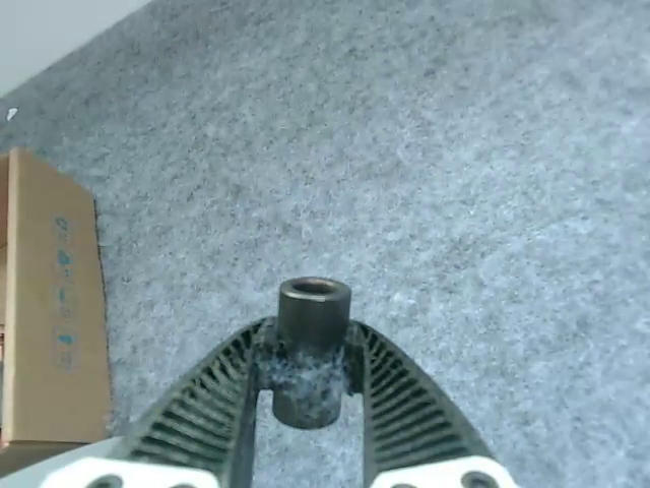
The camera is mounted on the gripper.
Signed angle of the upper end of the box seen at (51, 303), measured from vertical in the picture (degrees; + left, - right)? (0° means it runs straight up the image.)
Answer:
3
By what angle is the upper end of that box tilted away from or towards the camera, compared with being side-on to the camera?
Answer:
Away by 33°.
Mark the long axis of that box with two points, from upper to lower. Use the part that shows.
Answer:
(45, 151) and (59, 462)
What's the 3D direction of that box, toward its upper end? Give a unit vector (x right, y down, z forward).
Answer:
[-0.33, -0.80, 0.50]
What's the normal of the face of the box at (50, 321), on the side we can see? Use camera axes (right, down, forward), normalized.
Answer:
[0.88, -0.45, -0.16]
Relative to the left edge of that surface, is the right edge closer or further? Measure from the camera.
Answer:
Further.
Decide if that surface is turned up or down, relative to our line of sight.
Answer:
Up.
